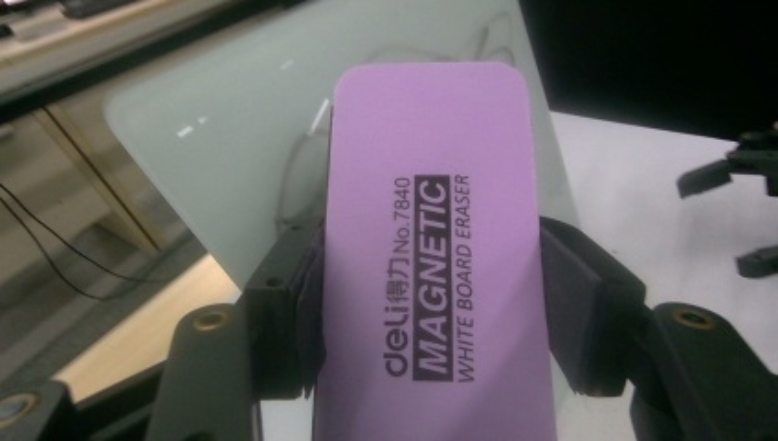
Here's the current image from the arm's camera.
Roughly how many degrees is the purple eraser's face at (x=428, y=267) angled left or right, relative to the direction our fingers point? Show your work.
Normal (right, down, forward): x=-0.03, y=-0.19, z=-0.98
Fingers: x=0.00, y=-0.30, z=0.95
Result: Left by 2°.
